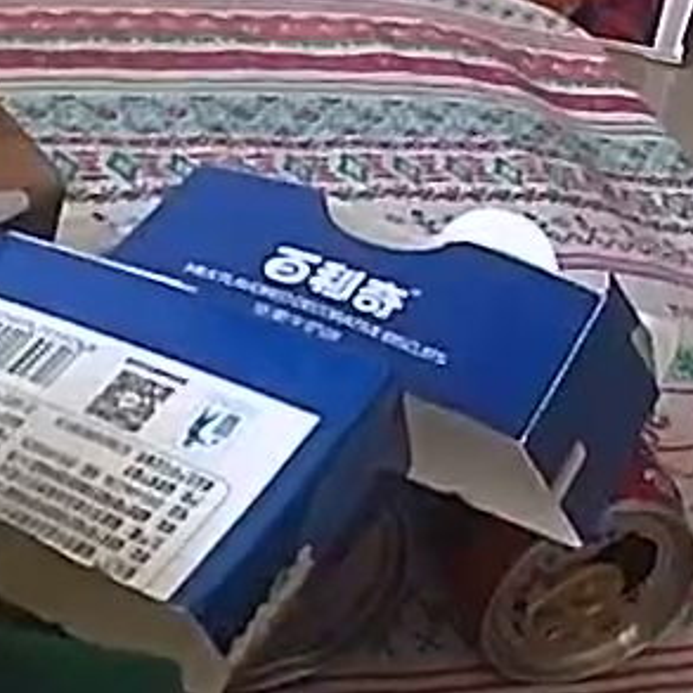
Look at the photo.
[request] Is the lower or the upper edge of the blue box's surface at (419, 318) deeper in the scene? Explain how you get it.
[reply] Normal (right, down, forward): [0.06, -0.76, -0.64]
Result: Upper.
